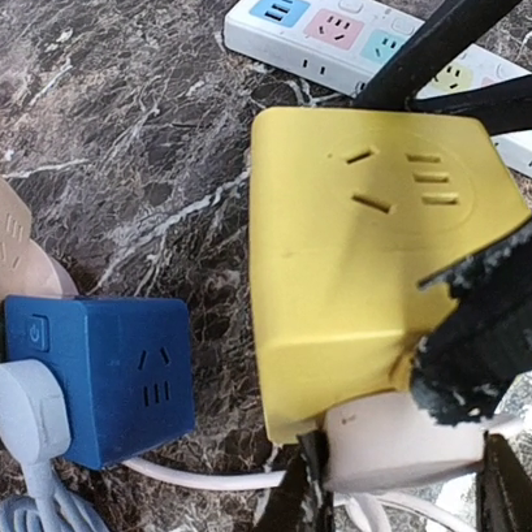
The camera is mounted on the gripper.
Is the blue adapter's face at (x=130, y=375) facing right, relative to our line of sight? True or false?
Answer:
true
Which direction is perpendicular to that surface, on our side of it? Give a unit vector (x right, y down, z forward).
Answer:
x=0.87, y=-0.06, z=-0.48
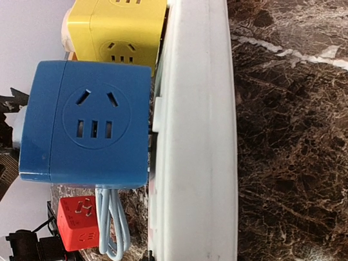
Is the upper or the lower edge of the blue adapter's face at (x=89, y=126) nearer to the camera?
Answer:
lower
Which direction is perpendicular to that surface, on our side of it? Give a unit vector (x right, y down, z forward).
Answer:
x=0.23, y=-0.30, z=-0.93
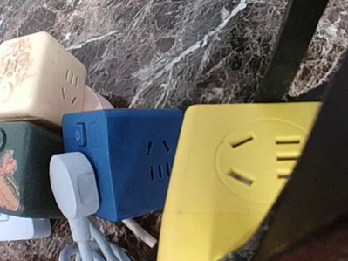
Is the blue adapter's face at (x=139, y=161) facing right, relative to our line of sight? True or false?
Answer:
true
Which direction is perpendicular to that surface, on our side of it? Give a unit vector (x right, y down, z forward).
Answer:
x=0.67, y=-0.07, z=-0.74
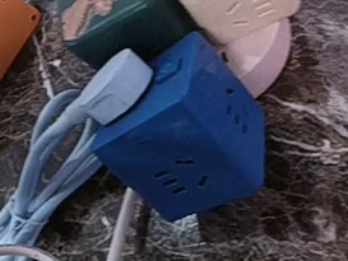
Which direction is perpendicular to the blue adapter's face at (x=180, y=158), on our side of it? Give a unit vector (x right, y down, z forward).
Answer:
x=-0.14, y=0.64, z=-0.76
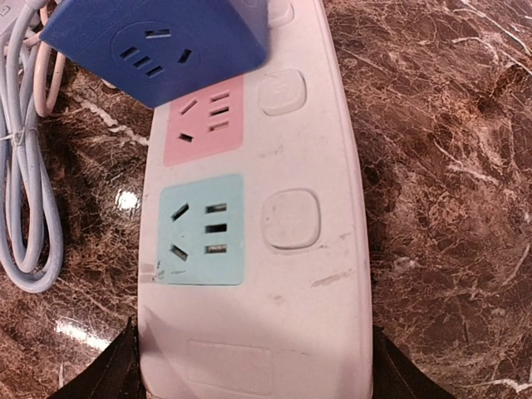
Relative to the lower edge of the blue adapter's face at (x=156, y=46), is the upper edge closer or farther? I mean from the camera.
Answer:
closer
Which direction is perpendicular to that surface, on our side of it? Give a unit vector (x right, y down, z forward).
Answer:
x=0.05, y=0.94, z=-0.33
